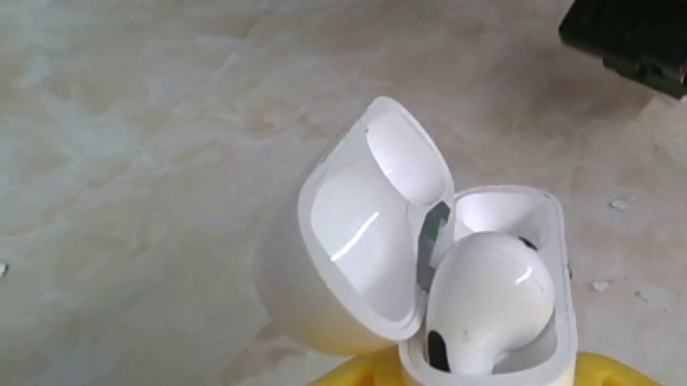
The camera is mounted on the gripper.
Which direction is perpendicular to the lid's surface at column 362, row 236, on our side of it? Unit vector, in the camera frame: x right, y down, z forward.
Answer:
(0.63, -0.48, -0.62)
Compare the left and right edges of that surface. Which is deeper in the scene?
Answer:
Right.
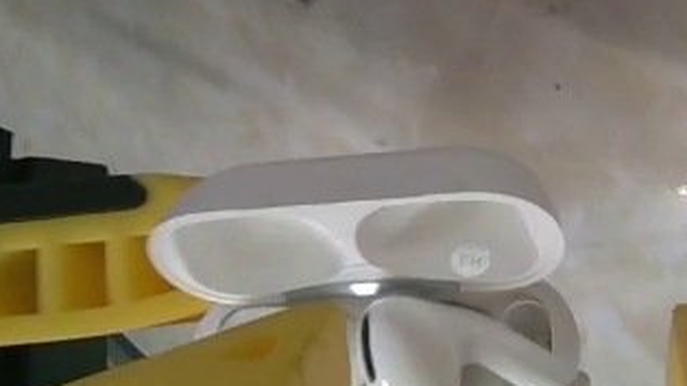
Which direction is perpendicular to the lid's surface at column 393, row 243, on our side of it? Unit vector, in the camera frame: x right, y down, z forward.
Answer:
(-0.21, 0.69, -0.69)
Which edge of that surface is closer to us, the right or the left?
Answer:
Right.
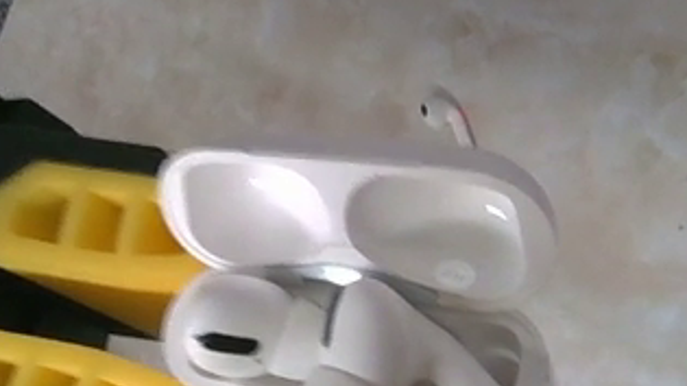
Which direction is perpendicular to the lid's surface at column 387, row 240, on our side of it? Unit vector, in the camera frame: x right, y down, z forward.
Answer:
(-0.40, 0.46, -0.79)
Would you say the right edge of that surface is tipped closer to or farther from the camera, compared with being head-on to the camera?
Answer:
Closer.
